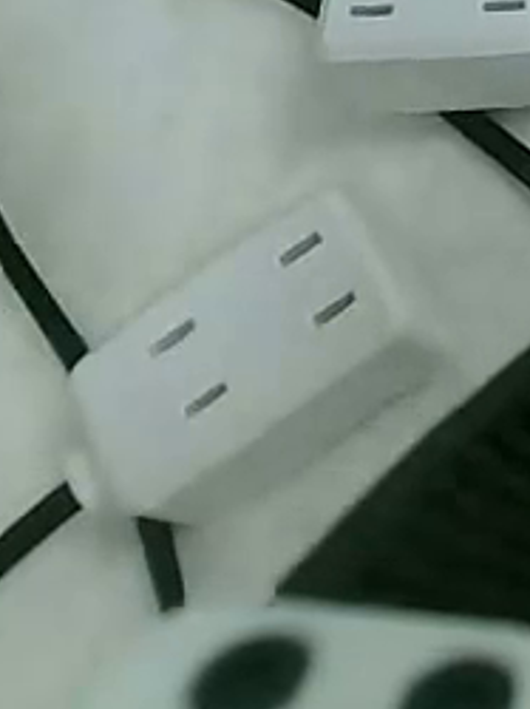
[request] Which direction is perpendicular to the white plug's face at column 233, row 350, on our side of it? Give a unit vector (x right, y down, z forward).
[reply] [-0.41, -0.20, -0.89]
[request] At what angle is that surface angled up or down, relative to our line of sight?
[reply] Up by 13 deg.
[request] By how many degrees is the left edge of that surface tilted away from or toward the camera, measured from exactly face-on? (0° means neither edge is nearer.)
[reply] Away by 26 deg.
